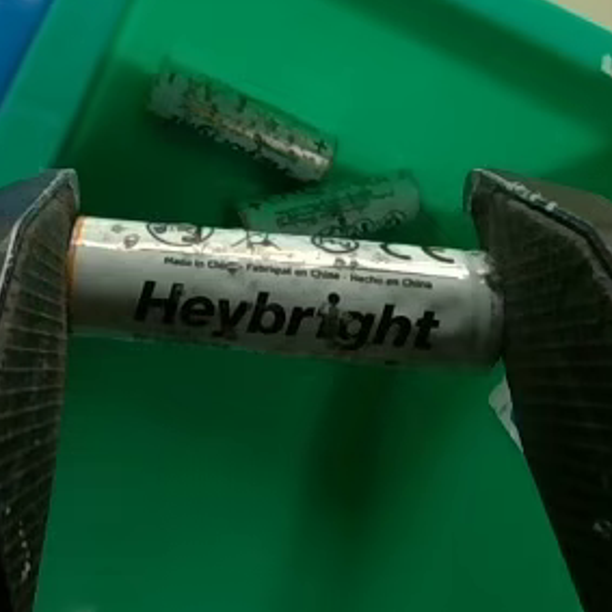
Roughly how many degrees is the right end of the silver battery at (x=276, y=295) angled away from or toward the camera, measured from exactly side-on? Away by 5 deg.
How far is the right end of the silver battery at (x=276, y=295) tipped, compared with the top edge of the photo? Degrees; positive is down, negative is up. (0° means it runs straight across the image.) 5
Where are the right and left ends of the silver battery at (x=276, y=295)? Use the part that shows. (x=503, y=316) and (x=67, y=275)
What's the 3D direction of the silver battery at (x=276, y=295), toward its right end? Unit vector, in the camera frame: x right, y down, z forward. (0.99, 0.08, 0.12)
